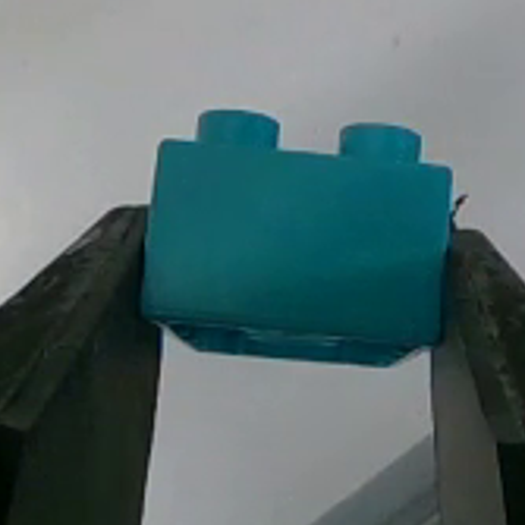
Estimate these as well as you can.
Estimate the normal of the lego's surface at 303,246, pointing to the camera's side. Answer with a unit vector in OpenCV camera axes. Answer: [-0.05, -0.05, -1.00]
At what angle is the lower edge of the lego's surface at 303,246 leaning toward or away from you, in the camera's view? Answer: 4° toward
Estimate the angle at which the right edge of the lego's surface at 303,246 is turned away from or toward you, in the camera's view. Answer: 1° toward
